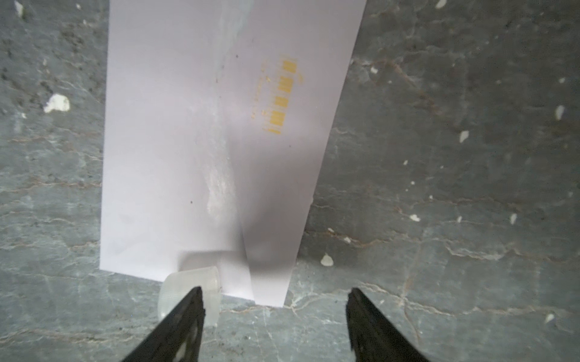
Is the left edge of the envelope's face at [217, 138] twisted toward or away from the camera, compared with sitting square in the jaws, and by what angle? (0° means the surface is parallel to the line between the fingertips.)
1 degree toward
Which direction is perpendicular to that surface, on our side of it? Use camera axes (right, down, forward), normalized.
x=0.08, y=0.22, z=-0.97
